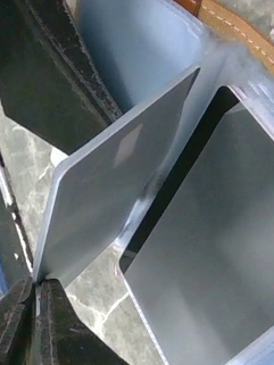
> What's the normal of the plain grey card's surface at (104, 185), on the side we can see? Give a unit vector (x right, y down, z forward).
[0.73, 0.62, -0.30]
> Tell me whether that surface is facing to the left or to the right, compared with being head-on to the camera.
right
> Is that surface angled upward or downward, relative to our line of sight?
down
